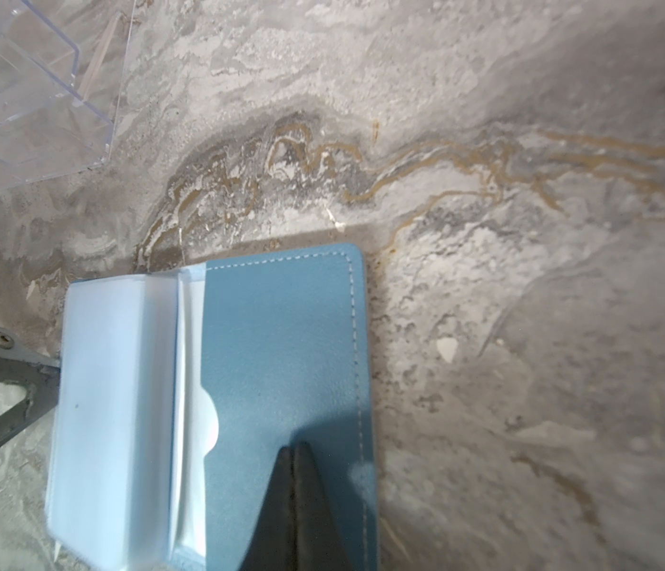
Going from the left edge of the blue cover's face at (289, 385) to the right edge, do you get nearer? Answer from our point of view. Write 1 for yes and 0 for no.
1
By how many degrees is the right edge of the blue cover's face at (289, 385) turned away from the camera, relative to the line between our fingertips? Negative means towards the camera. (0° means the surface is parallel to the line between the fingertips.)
-27
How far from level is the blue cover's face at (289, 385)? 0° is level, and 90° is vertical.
3°
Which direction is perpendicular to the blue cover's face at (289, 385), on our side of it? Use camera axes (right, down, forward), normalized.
(-0.33, -0.09, -0.94)
